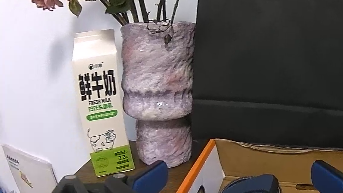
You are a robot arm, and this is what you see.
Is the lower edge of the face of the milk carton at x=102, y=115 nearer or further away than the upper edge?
further away

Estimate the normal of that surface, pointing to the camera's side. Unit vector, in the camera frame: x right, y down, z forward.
(0.30, 0.22, -0.93)

